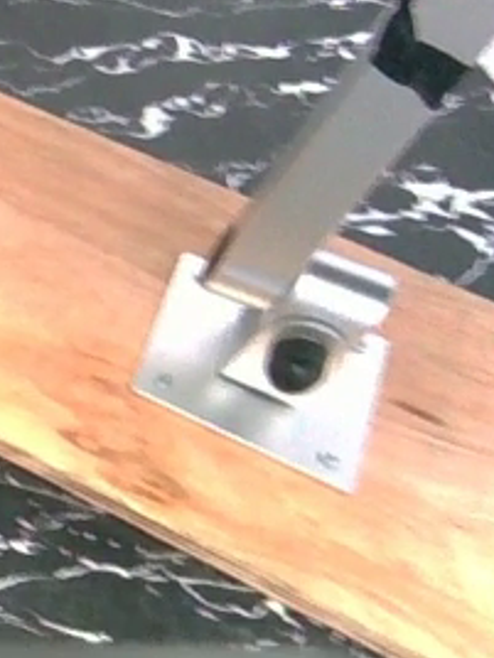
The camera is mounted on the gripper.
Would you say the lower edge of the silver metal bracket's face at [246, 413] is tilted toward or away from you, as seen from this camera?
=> toward
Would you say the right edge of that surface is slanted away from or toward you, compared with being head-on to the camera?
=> away
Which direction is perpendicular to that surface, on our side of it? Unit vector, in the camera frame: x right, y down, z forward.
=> [0.47, -0.57, -0.67]
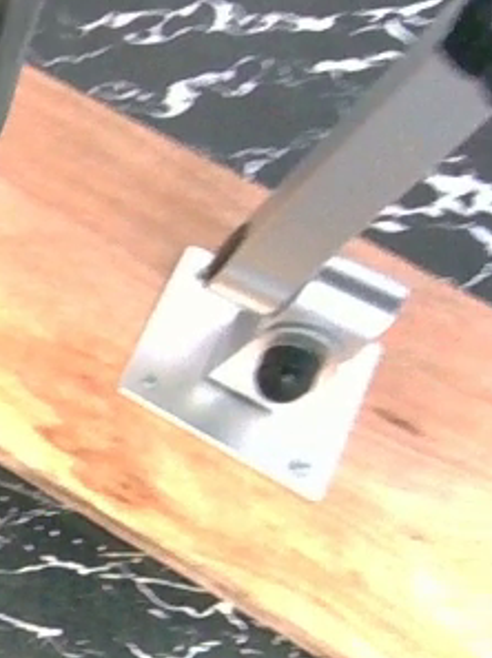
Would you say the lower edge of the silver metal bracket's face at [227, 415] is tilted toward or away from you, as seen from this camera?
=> toward
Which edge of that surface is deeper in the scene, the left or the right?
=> right
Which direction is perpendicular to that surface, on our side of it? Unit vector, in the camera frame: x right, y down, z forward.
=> [0.54, -0.49, -0.69]
